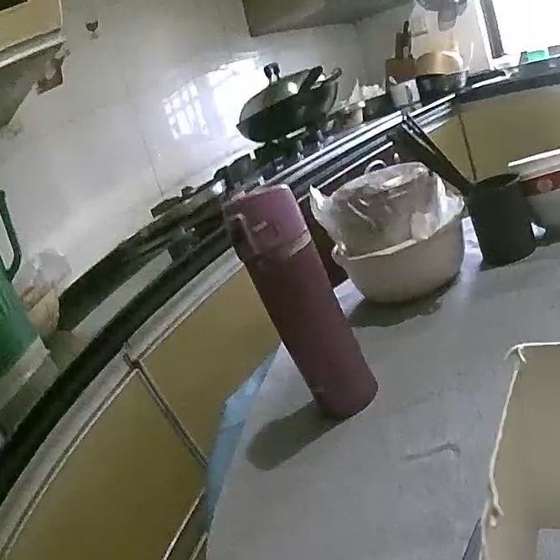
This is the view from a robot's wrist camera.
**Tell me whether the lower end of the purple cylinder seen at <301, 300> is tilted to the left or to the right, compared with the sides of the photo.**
right

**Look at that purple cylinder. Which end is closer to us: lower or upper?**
upper

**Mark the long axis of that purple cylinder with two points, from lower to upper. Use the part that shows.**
<358, 411> and <253, 186>

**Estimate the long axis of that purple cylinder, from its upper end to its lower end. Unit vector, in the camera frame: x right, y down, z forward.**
(0.44, 0.86, 0.27)

